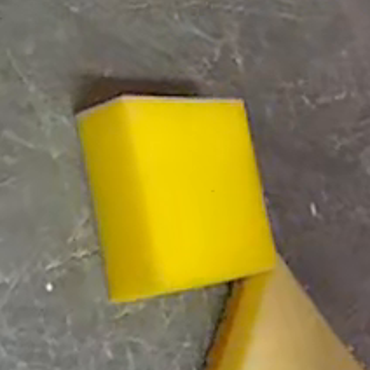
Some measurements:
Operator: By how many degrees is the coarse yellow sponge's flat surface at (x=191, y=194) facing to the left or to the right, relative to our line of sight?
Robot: 55° to the right
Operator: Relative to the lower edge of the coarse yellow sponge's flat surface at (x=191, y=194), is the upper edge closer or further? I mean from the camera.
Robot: further
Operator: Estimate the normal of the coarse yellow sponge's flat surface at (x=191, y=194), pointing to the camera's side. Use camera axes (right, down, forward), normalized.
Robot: x=0.80, y=-0.22, z=-0.56
